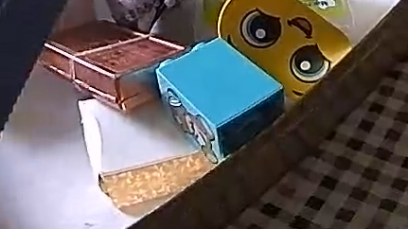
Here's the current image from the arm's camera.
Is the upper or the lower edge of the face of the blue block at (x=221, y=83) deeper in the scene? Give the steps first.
Normal (right, down, forward): x=-0.08, y=-0.58, z=-0.81
Result: Upper.

